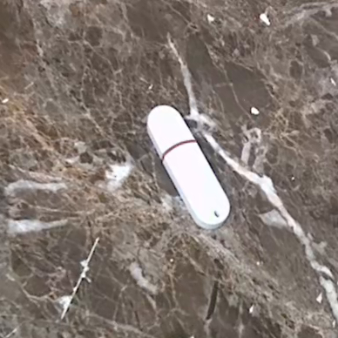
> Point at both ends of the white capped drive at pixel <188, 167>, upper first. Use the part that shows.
<156, 106> and <219, 226>
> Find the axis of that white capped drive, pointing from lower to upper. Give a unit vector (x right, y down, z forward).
[-0.45, -0.83, 0.34]
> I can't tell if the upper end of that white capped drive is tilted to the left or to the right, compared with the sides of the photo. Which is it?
Left
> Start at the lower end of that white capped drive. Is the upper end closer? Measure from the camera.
No
